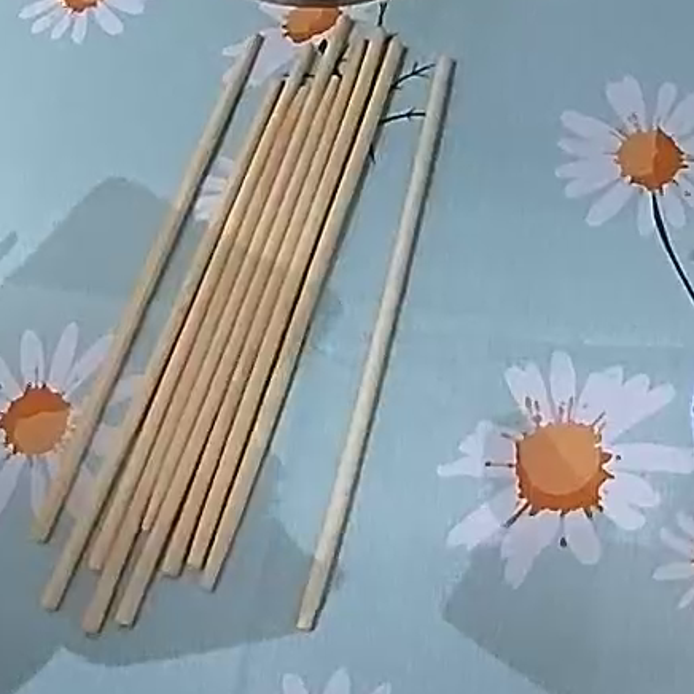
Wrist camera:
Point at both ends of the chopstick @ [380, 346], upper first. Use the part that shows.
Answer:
[447, 56] and [304, 631]
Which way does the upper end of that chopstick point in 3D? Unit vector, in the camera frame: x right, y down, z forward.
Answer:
x=0.23, y=-0.91, z=0.35
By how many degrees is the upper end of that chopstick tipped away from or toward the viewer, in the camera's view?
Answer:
Away by 23°.
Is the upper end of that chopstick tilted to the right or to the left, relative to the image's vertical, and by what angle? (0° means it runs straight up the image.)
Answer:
Right by 14°.
